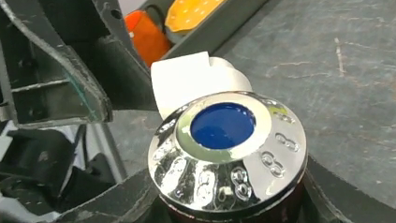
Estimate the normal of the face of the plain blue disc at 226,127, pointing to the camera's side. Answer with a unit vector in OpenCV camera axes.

x=-0.23, y=-0.73, z=-0.64

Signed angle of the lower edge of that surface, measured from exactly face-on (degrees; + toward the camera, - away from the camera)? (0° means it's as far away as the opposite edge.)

45

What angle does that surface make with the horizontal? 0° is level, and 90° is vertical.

24°

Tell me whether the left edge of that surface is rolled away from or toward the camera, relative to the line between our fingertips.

Away from the camera

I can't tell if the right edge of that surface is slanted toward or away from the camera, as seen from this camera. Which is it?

Toward the camera

